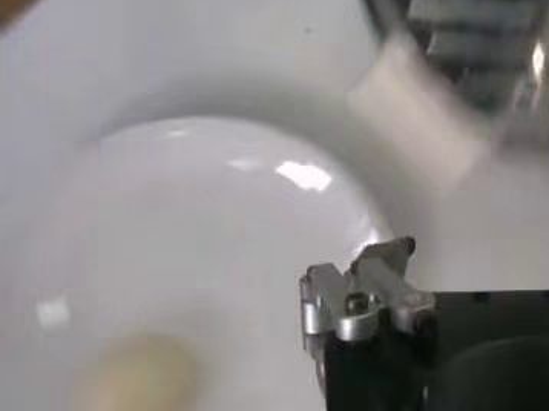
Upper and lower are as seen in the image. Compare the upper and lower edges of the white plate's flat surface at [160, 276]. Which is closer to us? upper
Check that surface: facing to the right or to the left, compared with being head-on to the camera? left
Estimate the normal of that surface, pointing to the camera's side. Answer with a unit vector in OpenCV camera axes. (-0.15, 0.20, -0.97)
